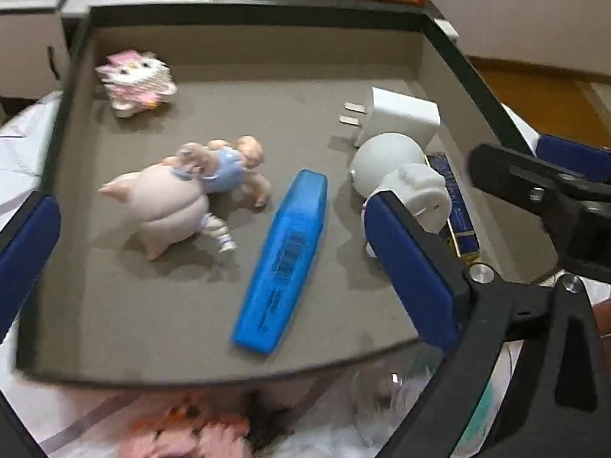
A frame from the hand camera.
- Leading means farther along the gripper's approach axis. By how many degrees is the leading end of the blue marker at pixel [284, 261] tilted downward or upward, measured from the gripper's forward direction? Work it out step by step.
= Ends: upper [313, 170]; lower [251, 349]
Axis, lower to upper (right, down, forward): [0.25, -0.87, 0.42]
Fingers: [-0.24, -0.60, 0.76]
Result: Up by 32 degrees
